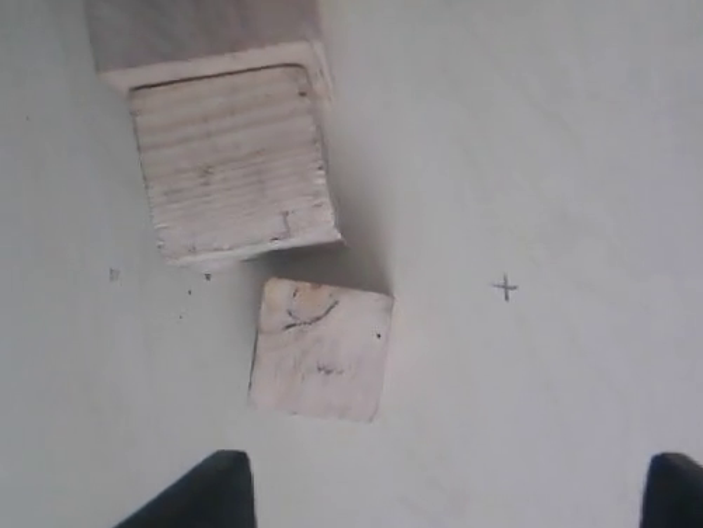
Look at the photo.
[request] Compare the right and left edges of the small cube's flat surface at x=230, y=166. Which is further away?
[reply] the left edge
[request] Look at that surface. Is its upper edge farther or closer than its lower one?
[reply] farther
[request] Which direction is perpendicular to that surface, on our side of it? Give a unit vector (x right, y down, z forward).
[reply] (-0.08, -0.09, -0.99)
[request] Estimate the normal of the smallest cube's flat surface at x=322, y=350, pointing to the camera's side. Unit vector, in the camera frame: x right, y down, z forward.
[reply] (-0.07, -0.12, -0.99)
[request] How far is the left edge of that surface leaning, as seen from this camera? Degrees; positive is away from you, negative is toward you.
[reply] 7
